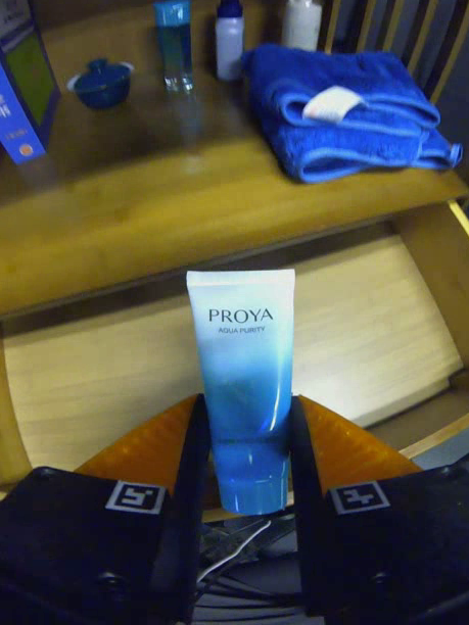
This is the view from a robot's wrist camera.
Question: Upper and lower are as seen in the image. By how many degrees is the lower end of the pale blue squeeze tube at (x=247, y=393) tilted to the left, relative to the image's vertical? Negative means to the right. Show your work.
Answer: Ends: lower (x=256, y=514); upper (x=240, y=270)
Result: -4

